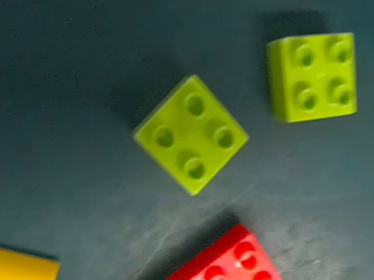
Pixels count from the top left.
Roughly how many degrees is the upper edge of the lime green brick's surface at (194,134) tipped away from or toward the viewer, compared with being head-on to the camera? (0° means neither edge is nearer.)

Toward by 5 deg

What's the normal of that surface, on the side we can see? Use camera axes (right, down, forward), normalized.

x=0.11, y=0.09, z=-0.99

